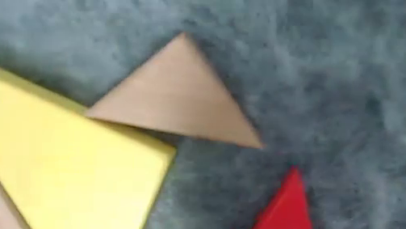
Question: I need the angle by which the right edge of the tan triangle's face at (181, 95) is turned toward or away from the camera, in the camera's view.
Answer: Toward the camera by 12°

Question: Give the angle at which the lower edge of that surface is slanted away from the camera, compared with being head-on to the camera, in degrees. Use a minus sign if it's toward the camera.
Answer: 11

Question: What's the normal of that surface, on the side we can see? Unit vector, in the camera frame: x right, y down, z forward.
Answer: x=-0.15, y=0.24, z=-0.96

